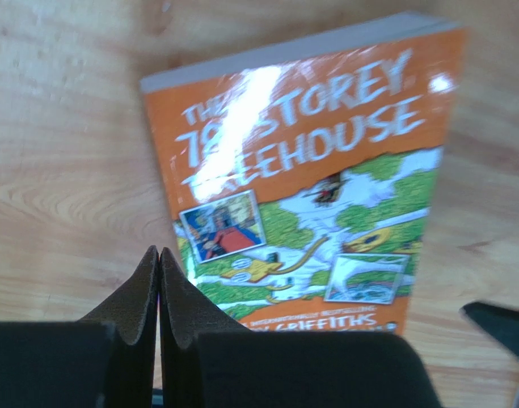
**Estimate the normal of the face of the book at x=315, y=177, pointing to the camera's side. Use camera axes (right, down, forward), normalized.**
(0.20, 0.53, -0.82)

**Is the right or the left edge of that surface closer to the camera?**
The left edge.

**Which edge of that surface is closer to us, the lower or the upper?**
The upper edge.

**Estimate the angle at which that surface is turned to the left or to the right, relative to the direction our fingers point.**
0 deg.

